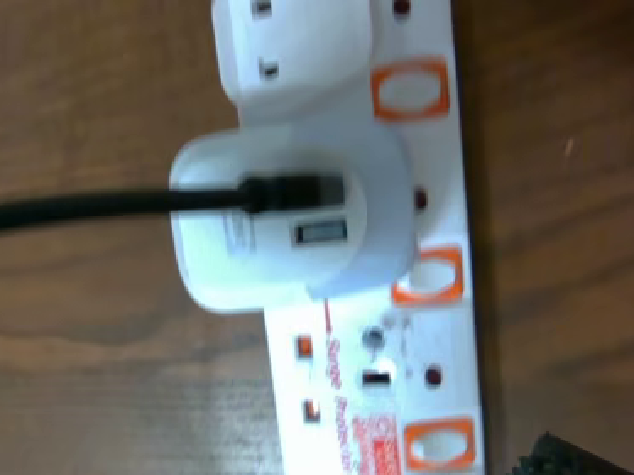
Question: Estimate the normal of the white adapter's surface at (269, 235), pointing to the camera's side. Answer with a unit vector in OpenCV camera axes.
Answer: x=-0.27, y=0.12, z=-0.95

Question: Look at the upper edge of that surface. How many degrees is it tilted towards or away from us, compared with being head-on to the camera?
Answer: 7° towards us

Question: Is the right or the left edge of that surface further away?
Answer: the left edge

